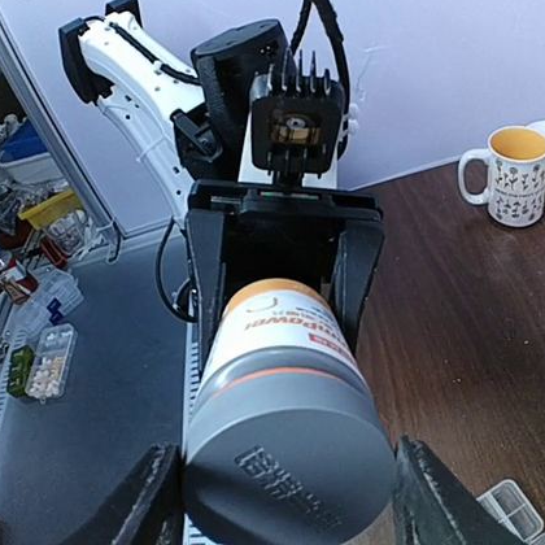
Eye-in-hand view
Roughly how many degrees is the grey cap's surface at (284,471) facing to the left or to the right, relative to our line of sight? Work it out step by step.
Normal (right, down, forward): [0.06, 0.19, -0.98]
Result: 7° right
